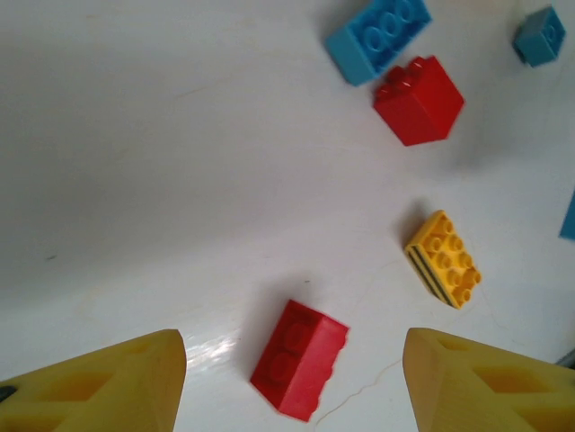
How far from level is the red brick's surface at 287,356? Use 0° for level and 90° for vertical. 90°
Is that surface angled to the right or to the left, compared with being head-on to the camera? Left
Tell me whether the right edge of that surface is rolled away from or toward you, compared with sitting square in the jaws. Toward
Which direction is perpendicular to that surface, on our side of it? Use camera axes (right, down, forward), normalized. (-0.74, -0.51, -0.45)
